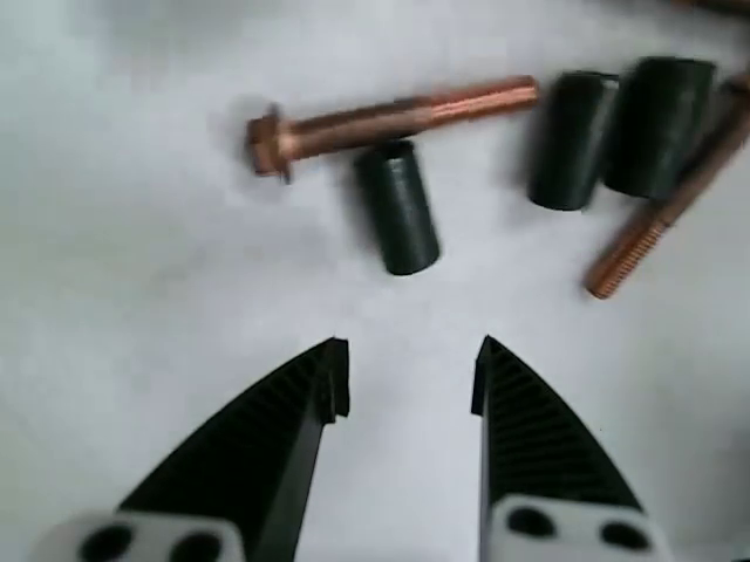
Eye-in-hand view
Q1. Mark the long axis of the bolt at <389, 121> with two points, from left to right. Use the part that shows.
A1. <247, 152> and <538, 87>

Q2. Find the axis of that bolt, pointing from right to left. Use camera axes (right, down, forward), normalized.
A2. x=-0.98, y=0.22, z=-0.01

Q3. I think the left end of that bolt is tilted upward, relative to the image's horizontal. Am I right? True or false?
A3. False.

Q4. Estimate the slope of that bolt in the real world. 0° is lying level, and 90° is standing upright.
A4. 5 degrees.

